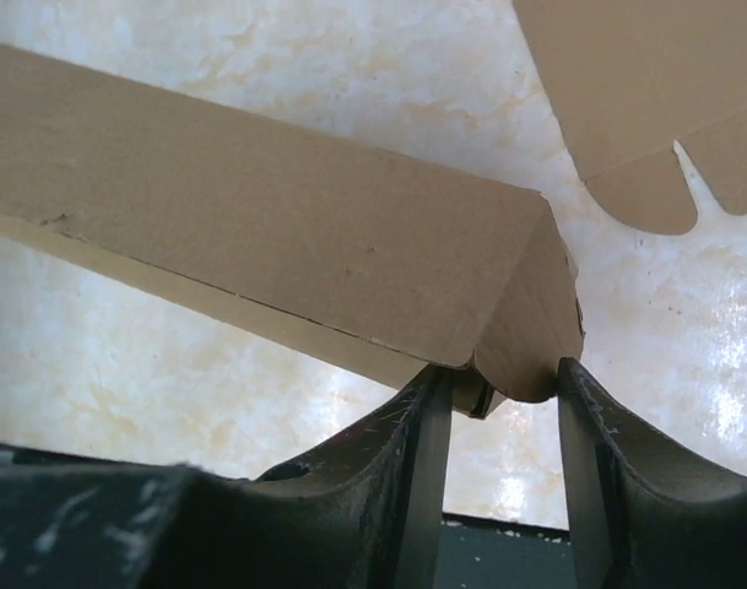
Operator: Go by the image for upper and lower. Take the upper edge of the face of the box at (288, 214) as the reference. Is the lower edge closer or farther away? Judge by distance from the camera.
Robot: Closer
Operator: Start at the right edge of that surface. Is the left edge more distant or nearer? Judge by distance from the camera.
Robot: More distant
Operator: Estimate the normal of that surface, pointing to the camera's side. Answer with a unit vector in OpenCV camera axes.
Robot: x=-0.17, y=-0.54, z=-0.82
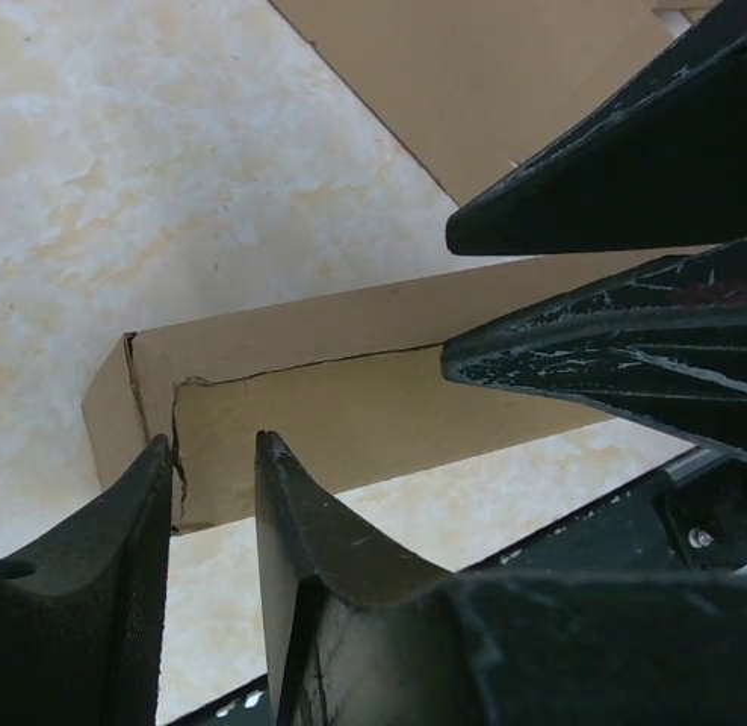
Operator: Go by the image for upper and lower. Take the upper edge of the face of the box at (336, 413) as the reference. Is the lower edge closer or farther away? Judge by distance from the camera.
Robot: Farther away
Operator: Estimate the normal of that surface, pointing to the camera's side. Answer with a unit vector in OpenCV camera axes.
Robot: x=0.51, y=0.54, z=-0.67
